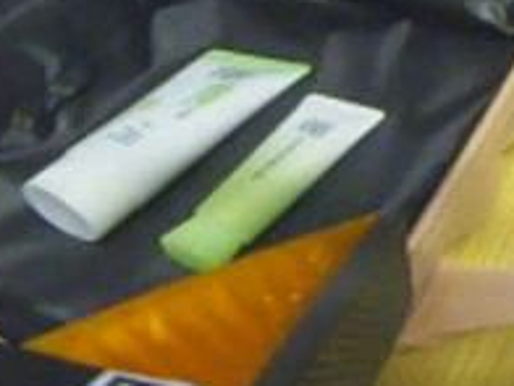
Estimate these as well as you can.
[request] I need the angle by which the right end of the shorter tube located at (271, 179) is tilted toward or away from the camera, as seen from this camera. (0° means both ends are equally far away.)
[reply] 34° away from the camera
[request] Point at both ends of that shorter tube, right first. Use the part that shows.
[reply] (362, 95) and (180, 263)
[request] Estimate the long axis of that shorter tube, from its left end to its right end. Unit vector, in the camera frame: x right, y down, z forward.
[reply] (0.60, -0.61, 0.52)
